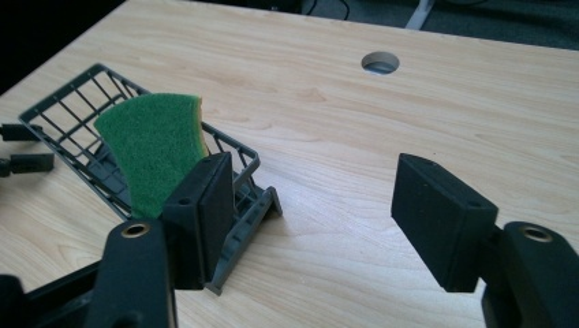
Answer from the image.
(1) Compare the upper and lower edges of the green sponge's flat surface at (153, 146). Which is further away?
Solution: The lower edge.
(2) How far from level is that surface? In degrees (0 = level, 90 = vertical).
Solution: 45 deg.
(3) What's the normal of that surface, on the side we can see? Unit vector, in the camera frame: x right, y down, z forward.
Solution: [0.00, 0.19, -0.98]
